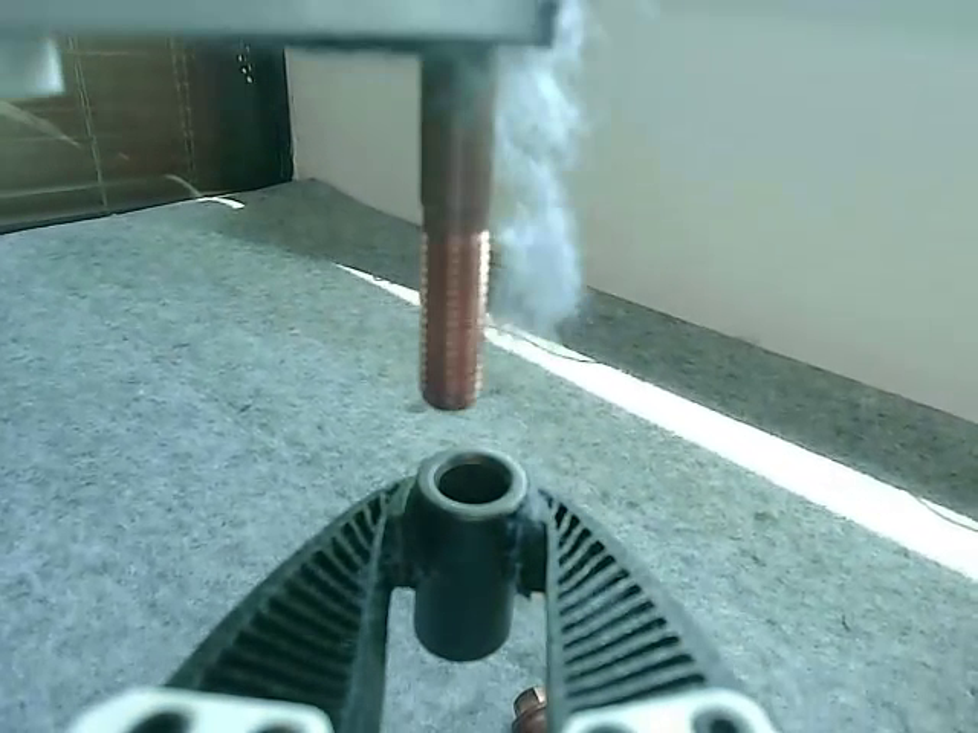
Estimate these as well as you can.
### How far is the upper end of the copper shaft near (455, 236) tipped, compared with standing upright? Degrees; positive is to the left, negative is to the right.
-2

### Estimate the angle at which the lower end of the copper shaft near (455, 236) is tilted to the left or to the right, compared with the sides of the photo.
left by 3 degrees

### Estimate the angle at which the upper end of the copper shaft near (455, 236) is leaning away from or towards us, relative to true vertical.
away by 6 degrees

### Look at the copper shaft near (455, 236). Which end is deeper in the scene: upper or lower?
lower

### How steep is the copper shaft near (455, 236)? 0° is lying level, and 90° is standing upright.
84 degrees

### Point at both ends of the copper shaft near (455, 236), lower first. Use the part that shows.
(445, 408) and (466, 46)

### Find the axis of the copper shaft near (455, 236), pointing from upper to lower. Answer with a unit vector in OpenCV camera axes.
[-0.08, 0.91, 0.40]

